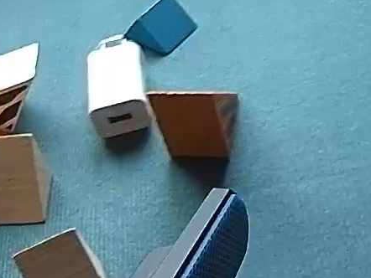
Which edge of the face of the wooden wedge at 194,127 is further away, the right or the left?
the left edge
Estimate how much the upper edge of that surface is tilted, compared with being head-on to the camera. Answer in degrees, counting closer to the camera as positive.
49
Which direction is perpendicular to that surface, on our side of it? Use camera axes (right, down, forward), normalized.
[-0.16, 0.76, -0.63]
